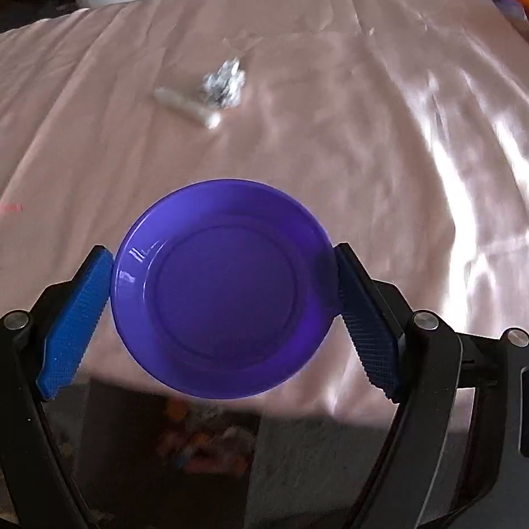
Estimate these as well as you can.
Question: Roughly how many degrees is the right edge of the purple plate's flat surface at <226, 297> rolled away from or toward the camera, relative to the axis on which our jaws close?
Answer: 7° toward

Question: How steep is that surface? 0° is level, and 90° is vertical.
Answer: 7°

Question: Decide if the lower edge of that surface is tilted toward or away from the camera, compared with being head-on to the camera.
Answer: toward

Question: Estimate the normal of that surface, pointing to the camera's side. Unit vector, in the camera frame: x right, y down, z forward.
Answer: [0.01, -0.28, -0.96]

